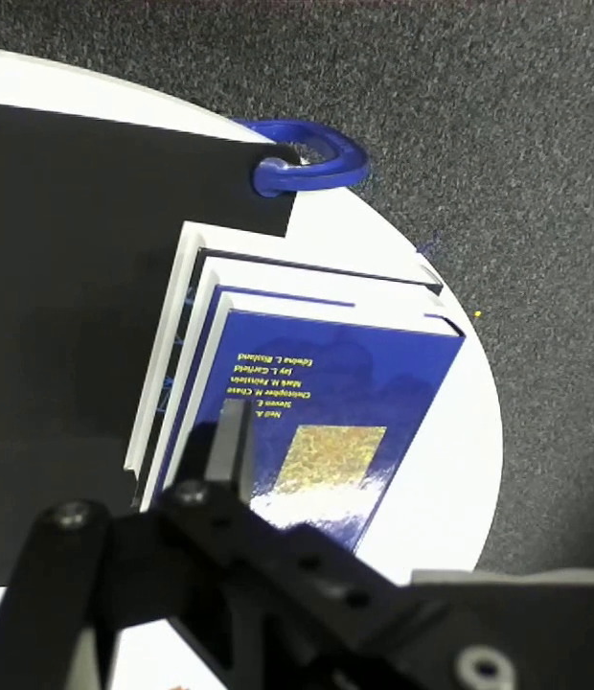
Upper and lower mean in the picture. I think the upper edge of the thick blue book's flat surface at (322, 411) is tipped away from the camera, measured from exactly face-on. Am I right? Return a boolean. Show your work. Normal (right, down, forward): (0.24, 0.56, -0.79)
Result: False
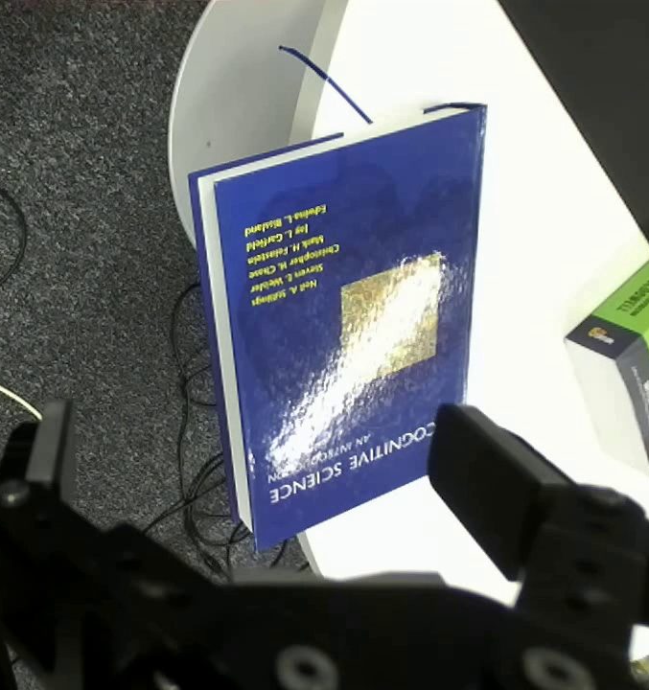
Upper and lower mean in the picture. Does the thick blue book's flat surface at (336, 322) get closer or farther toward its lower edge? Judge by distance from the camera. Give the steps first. Normal (right, down, forward): (0.61, 0.37, -0.70)
Result: Farther
